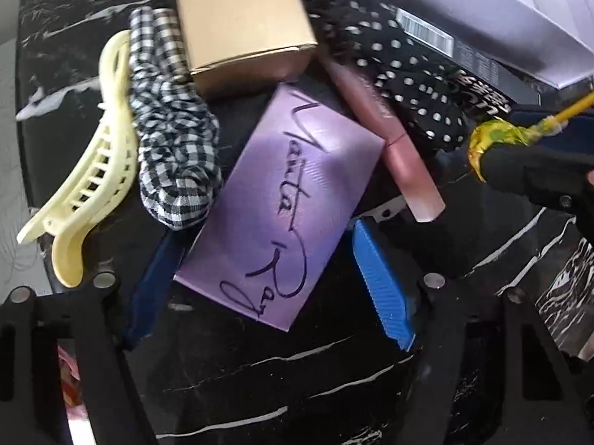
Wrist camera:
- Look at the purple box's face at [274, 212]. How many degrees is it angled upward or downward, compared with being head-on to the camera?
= Downward by 2 deg.
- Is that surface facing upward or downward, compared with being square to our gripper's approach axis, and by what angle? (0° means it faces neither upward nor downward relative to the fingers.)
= Upward by 27 deg.
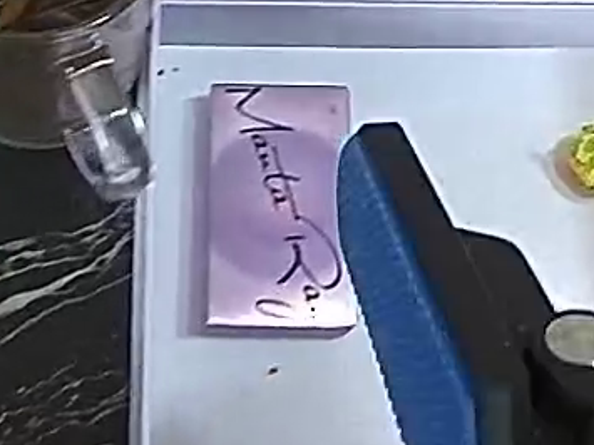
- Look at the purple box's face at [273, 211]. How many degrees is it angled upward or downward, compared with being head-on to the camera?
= Upward by 17 deg.
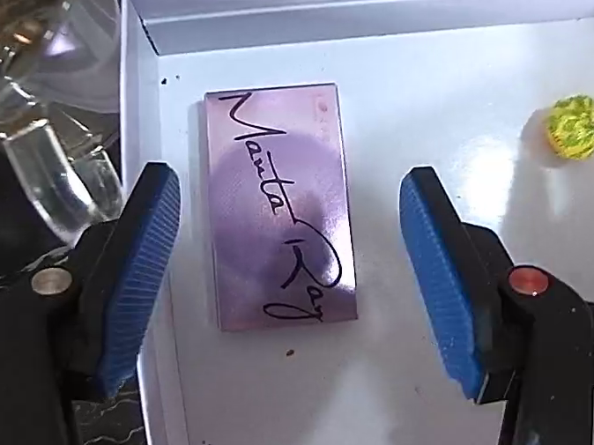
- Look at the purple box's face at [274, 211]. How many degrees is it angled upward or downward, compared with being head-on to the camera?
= Upward by 3 deg.
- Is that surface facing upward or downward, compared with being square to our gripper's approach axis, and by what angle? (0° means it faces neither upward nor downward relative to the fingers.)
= Upward by 37 deg.
